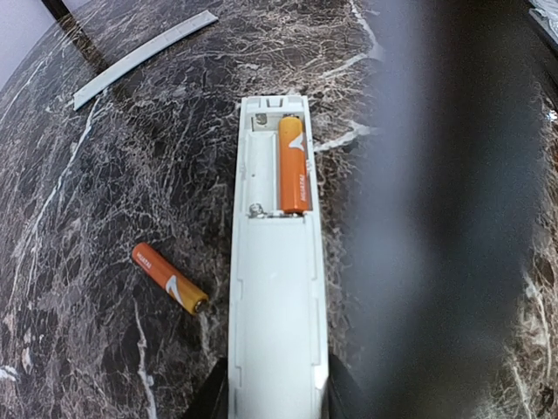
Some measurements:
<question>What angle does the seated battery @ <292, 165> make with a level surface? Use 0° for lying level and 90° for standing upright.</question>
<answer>2 deg</answer>
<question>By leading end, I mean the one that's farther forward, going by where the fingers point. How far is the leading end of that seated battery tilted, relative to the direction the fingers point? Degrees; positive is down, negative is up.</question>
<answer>-38</answer>
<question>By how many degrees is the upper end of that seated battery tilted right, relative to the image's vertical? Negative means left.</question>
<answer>-3</answer>
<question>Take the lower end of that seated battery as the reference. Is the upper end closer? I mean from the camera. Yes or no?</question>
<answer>no</answer>
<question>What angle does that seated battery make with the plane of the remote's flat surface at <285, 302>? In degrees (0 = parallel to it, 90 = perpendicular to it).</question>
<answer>1 deg</answer>
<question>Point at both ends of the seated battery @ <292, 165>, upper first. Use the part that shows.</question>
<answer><289, 116> and <295, 213></answer>
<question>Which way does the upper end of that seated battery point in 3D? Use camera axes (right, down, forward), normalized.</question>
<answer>x=-0.02, y=-0.88, z=0.47</answer>
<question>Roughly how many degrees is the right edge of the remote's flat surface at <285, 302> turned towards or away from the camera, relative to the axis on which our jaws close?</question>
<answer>towards by 2 deg</answer>
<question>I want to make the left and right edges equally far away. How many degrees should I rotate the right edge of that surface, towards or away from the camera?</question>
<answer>0 deg</answer>
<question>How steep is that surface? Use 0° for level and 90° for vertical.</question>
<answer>10 deg</answer>
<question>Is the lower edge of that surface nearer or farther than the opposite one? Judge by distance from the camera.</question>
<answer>nearer</answer>
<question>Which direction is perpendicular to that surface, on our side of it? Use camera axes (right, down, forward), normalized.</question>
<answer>x=-0.03, y=-0.45, z=-0.89</answer>
